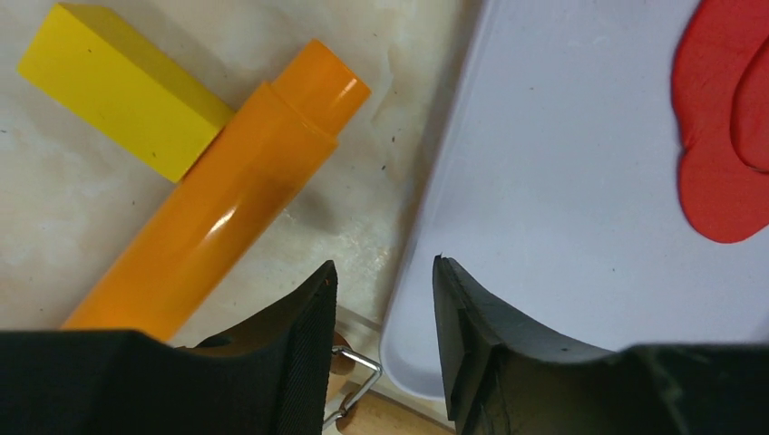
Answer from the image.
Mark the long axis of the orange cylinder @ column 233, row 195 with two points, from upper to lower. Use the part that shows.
column 342, row 62 and column 106, row 351
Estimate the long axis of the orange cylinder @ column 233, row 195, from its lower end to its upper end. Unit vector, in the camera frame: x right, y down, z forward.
[0.67, -0.71, -0.20]
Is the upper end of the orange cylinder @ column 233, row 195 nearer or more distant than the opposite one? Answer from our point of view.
nearer
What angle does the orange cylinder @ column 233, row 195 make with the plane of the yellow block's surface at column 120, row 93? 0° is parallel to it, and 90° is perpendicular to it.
2°
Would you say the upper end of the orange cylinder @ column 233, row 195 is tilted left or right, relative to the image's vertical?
right
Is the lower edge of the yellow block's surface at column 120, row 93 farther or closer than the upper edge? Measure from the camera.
farther
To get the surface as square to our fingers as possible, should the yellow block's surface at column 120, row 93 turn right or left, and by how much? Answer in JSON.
{"turn": "left", "degrees": 7}
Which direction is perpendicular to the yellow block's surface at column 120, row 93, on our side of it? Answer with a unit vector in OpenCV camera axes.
[0.09, 0.41, -0.91]
